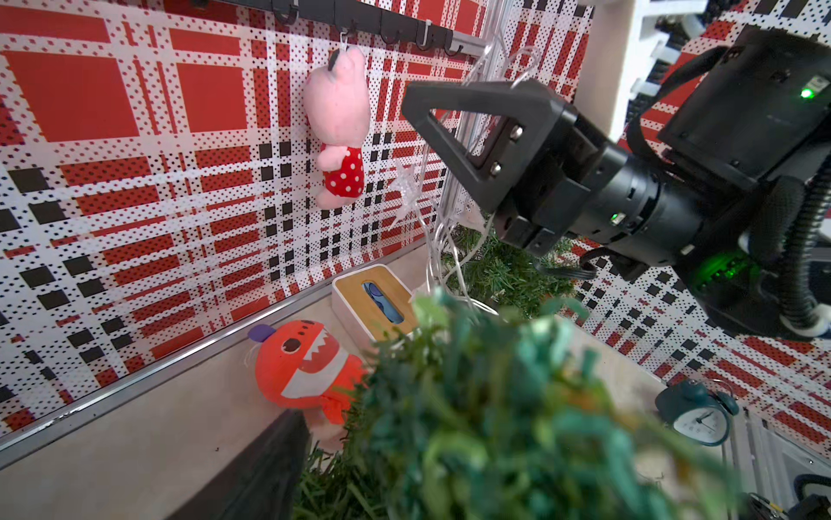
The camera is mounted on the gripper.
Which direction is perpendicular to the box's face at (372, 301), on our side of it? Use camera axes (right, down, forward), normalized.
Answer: [0.20, -0.79, -0.58]
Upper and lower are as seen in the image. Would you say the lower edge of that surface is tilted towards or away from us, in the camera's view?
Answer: Towards us
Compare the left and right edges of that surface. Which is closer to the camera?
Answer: The left edge
